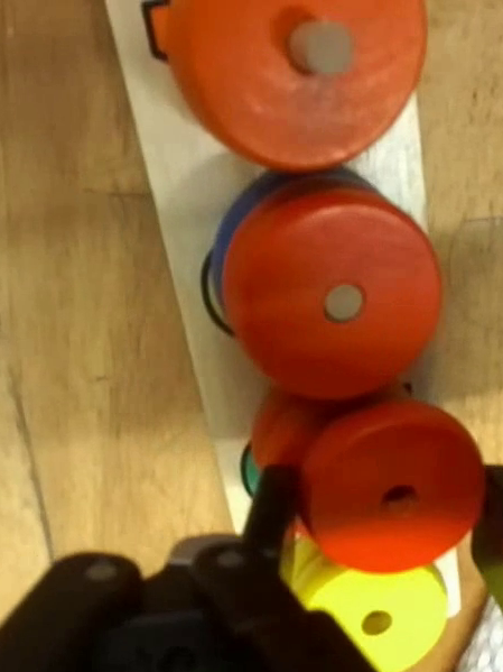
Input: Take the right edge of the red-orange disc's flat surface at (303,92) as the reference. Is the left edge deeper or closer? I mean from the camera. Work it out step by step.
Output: Normal (right, down, forward): (0.15, 0.39, -0.91)
Result: Closer
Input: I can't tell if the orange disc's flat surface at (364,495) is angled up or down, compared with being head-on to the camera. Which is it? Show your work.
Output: Normal (right, down, forward): (0.14, 0.32, -0.94)
Result: Down
